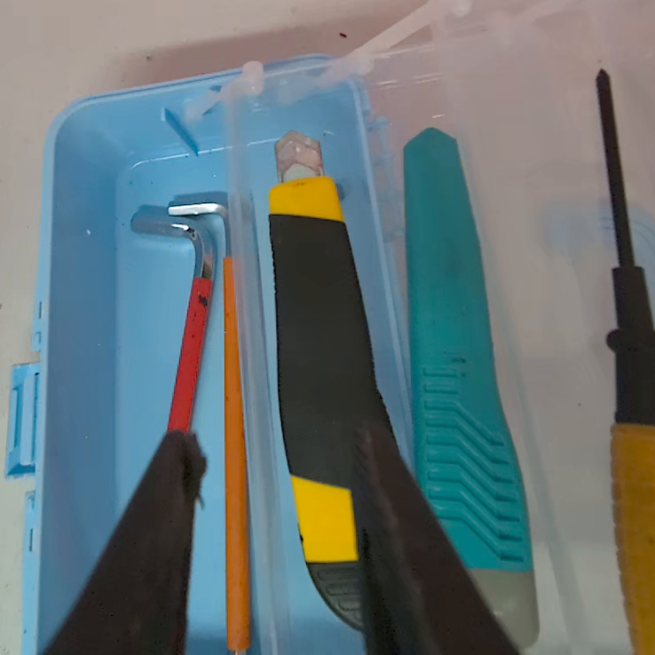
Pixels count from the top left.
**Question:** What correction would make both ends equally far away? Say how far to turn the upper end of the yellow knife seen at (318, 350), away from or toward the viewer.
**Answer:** turn it toward the viewer by 6°

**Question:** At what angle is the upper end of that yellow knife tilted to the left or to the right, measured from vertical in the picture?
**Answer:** to the left by 4°

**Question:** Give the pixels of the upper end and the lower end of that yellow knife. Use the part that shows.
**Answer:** (304, 131) and (336, 629)

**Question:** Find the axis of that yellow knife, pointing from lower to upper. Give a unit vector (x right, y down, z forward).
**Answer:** [-0.06, -0.99, 0.13]

